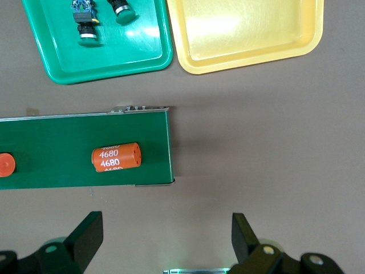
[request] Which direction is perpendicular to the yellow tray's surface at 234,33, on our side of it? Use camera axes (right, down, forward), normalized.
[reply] x=-0.02, y=0.33, z=-0.94
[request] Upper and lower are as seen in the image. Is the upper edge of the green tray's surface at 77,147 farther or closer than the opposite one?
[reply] Closer
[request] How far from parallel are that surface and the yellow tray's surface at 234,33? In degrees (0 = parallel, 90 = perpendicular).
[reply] 1 degree
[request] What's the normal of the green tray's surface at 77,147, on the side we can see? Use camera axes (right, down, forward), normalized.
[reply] x=-0.01, y=0.32, z=-0.95
